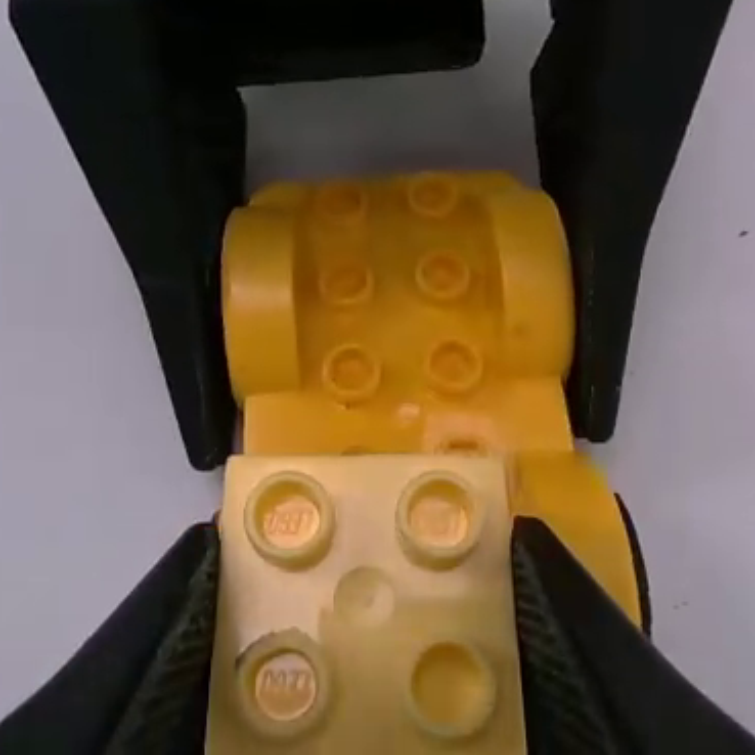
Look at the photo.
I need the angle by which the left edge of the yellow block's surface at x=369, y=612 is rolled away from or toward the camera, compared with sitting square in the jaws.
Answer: toward by 1 degree
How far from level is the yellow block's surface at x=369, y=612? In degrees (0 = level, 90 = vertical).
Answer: 3 degrees
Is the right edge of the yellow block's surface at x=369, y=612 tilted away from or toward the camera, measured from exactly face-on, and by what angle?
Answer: away by 1 degree
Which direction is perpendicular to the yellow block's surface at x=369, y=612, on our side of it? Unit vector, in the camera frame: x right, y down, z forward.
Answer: [0.02, -0.39, -0.92]
